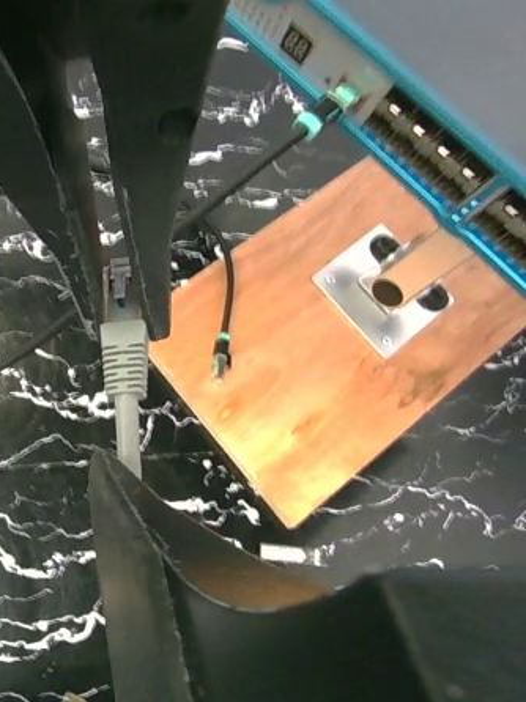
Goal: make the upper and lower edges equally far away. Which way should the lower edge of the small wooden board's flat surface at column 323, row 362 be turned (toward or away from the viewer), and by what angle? Turn it 20° away from the viewer
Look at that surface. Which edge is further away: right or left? The right edge
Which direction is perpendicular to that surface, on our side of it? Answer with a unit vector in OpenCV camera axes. [0.40, -0.32, -0.86]
